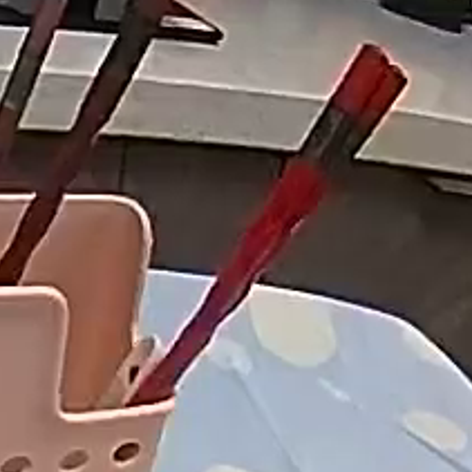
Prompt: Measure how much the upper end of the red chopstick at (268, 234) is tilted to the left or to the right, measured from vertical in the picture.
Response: Right by 36°

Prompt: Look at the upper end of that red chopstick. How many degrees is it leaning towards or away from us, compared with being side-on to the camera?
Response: Towards by 4°

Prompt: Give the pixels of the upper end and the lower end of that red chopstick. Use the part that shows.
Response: (390, 57) and (139, 409)

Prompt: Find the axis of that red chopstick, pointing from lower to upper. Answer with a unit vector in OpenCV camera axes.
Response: [0.60, -0.79, -0.09]

